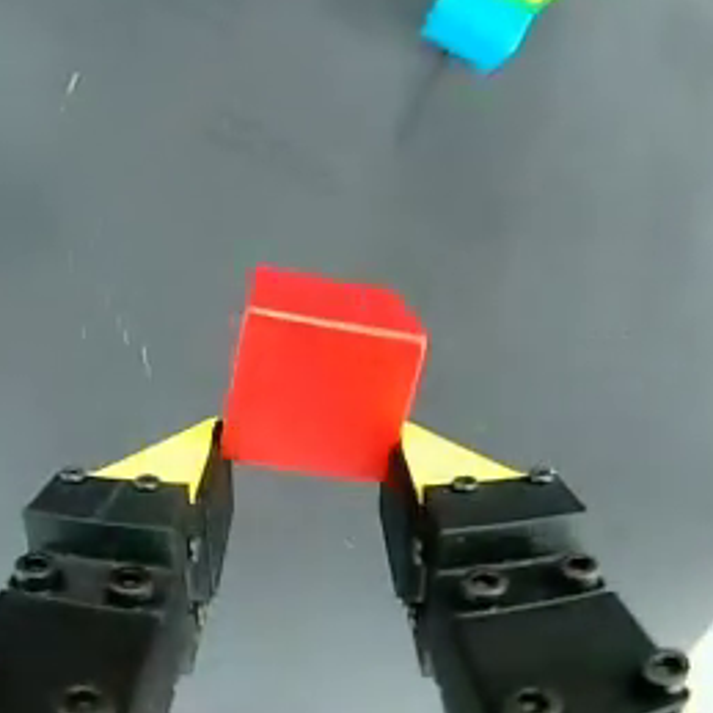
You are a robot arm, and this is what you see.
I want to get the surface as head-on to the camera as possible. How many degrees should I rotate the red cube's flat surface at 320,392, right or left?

Turn it 1 degree left

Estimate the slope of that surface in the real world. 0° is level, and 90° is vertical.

5 degrees

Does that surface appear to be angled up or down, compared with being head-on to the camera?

Down

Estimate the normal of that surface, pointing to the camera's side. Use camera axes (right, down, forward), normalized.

(0.08, 0.35, -0.93)

